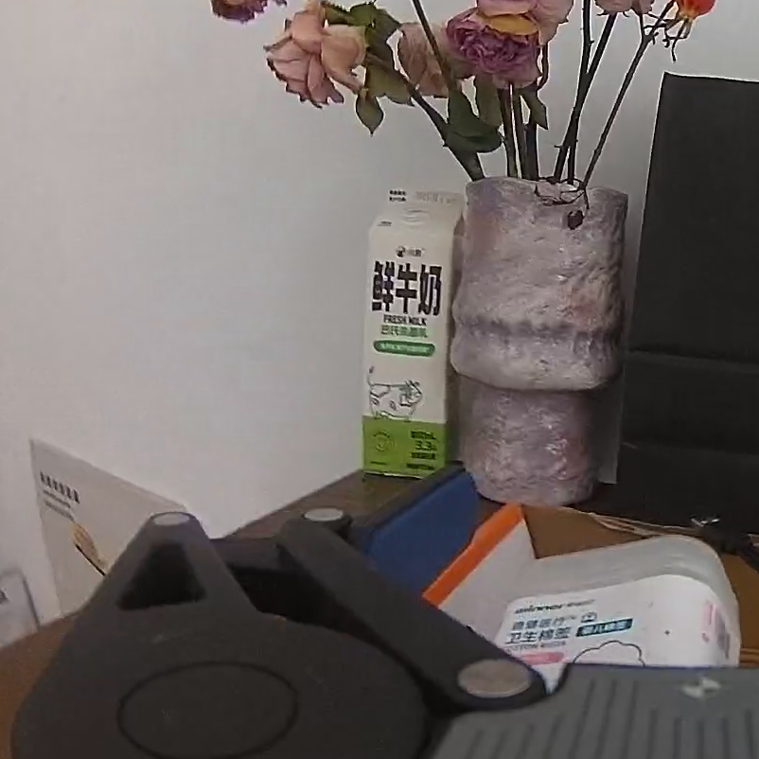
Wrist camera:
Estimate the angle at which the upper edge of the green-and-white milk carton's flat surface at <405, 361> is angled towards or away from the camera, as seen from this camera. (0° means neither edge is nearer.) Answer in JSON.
{"direction": "towards", "degrees": 8}
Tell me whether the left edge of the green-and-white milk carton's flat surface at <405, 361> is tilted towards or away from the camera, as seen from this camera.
Away.
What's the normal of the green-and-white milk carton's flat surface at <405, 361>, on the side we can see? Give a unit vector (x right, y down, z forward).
[-0.31, 0.15, -0.94]
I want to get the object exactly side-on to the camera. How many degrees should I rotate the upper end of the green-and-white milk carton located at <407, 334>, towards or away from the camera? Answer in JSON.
{"turn": "away", "degrees": 5}
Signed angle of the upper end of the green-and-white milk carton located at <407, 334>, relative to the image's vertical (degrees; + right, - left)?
1
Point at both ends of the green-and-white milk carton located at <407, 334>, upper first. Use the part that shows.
<414, 188> and <409, 479>
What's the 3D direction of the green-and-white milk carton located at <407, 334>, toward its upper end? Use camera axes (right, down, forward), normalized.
[0.00, -0.99, -0.15]
